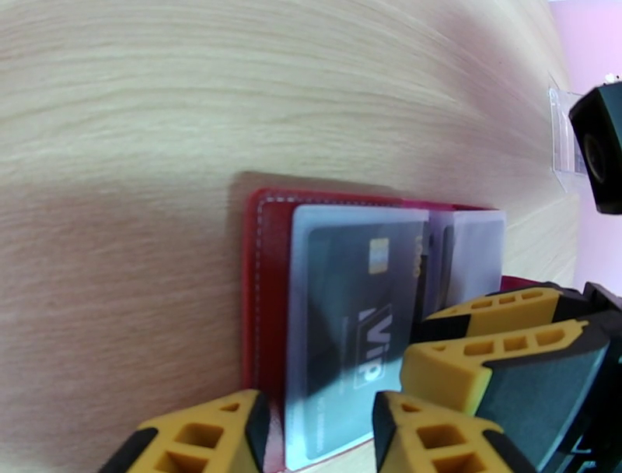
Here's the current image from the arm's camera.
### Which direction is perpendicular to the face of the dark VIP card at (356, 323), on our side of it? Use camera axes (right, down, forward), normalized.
x=0.55, y=0.12, z=-0.83

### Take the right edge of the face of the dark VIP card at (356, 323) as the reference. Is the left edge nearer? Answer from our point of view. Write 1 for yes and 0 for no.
1

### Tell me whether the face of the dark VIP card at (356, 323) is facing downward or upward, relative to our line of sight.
downward

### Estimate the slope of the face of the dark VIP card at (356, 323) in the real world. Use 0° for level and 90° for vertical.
1°

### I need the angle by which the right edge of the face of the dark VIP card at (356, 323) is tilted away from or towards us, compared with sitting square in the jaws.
away from us by 33°

